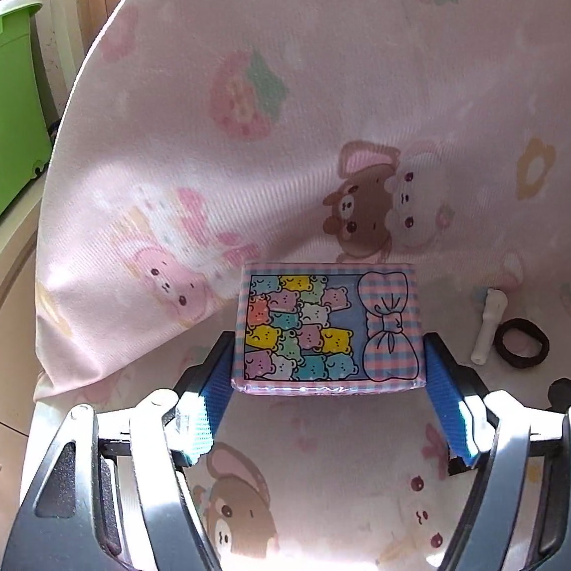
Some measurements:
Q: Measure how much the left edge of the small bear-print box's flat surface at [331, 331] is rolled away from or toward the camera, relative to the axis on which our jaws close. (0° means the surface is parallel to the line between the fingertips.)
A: 1° toward the camera.
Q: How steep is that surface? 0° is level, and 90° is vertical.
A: 11°.
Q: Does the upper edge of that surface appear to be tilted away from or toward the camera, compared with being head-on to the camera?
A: Away from the camera.
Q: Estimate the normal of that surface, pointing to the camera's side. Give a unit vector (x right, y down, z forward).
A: (-0.09, -0.43, -0.90)
